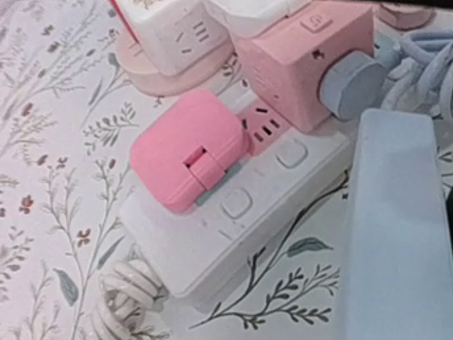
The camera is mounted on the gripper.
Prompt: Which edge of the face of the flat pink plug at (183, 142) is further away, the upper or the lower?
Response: upper

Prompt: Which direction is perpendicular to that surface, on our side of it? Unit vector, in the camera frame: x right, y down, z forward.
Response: [-0.34, -0.44, -0.83]

